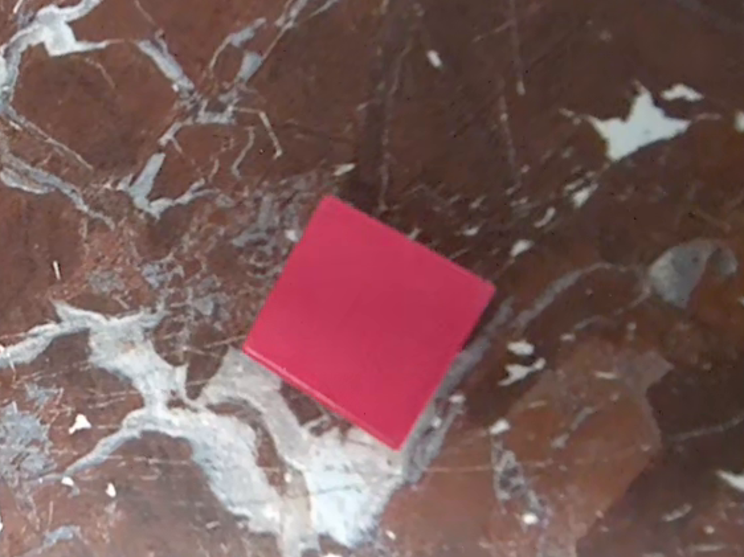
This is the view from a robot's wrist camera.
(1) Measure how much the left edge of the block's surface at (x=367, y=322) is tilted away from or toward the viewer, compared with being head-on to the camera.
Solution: 3° away
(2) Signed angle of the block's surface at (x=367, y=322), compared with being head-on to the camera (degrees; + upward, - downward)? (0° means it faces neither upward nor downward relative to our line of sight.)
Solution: -4
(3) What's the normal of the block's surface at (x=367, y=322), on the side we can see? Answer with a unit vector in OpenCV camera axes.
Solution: (-0.04, 0.03, -1.00)
